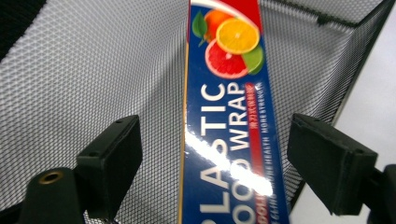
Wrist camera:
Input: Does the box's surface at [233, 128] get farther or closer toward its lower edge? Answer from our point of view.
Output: closer
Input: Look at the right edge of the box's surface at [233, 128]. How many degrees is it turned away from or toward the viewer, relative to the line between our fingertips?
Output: toward by 4°
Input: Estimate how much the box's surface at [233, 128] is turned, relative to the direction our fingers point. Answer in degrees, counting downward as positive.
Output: -41
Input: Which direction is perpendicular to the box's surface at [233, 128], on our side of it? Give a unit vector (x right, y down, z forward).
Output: [-0.05, -0.39, -0.92]
